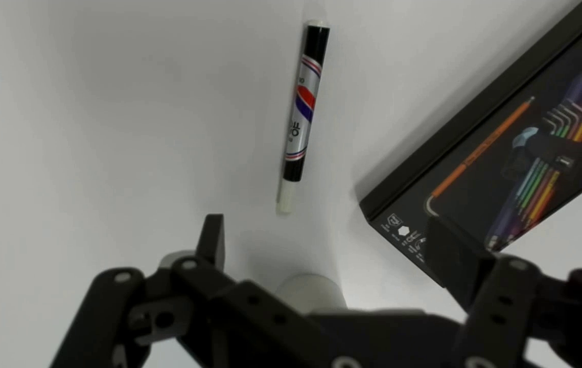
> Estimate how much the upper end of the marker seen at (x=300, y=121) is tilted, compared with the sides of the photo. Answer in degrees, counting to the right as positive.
10
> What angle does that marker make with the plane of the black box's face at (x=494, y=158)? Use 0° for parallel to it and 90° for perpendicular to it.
1 deg
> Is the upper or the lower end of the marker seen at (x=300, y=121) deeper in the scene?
the lower end
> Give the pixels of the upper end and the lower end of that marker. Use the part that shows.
(x=318, y=20) and (x=284, y=213)
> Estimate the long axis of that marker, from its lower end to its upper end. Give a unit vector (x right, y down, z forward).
(0.16, -0.91, -0.39)
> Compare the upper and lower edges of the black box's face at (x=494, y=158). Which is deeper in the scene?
the lower edge
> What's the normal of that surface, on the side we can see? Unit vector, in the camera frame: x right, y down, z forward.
(0.01, 0.37, -0.93)
